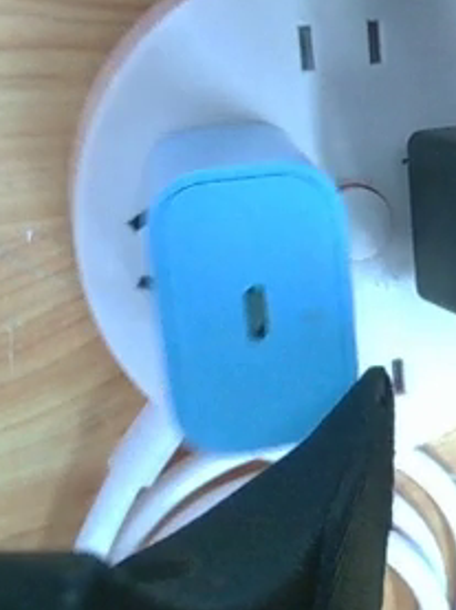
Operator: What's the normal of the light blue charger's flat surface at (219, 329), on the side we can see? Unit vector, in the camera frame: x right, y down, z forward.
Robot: [0.13, 0.28, -0.95]
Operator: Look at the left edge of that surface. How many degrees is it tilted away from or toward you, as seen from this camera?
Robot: toward me by 7 degrees
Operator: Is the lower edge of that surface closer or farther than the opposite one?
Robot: farther
